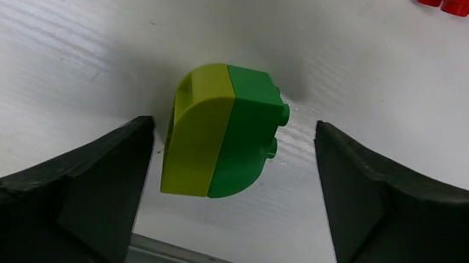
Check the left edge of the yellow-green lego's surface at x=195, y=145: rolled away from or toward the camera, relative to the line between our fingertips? toward
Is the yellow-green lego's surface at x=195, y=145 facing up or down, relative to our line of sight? down
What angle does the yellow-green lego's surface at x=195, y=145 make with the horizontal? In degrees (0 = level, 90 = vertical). 2 degrees
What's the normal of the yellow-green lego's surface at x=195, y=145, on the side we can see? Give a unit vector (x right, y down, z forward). (0.11, 0.52, -0.85)
